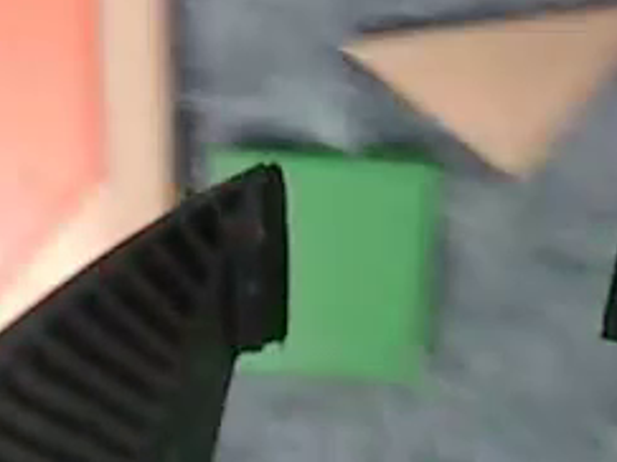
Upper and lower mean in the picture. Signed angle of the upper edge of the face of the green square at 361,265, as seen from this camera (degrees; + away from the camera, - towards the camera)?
-19
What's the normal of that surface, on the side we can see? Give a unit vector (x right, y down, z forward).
[-0.02, 0.30, -0.95]
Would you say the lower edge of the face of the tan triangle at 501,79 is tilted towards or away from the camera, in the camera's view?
away from the camera
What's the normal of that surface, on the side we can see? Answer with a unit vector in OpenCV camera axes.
[-0.05, 0.33, -0.94]
